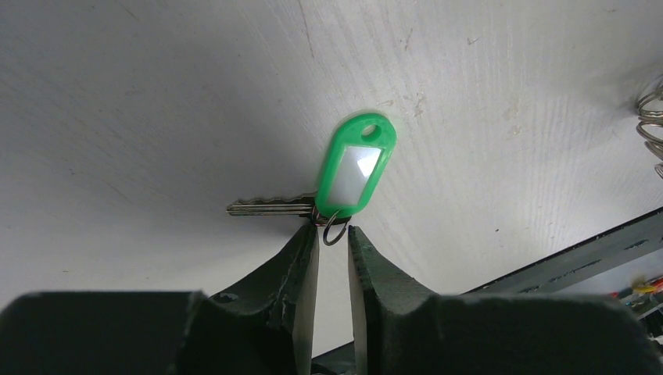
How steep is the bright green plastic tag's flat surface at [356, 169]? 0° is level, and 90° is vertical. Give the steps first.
Normal (right, down, forward): [0.24, 0.72, -0.65]
Up: [0.26, 0.74, -0.62]
Result: 3°
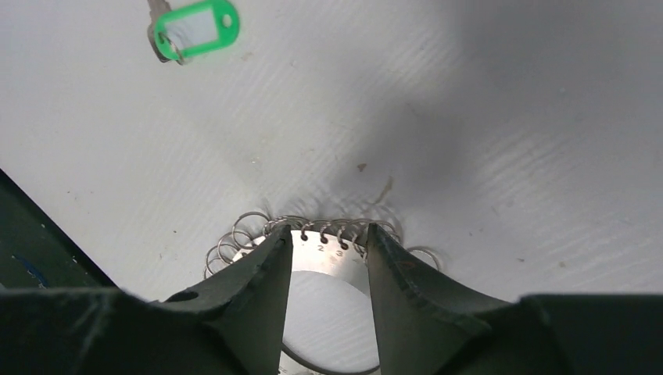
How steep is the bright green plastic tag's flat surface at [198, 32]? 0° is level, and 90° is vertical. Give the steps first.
Normal (right, down, forward): [-0.35, 0.30, -0.89]
Up: [-0.34, 0.36, -0.87]
Result: 3°
